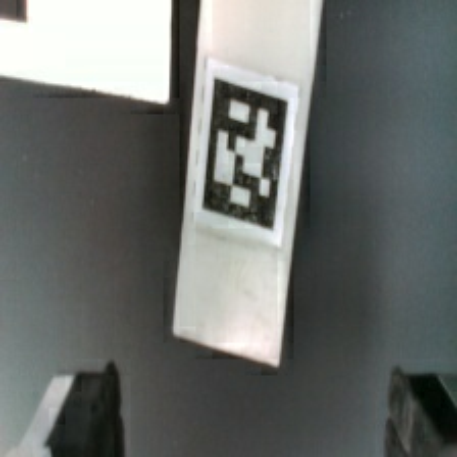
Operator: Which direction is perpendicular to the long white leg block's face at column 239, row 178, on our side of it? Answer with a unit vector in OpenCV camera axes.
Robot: (-0.01, 0.16, -0.99)
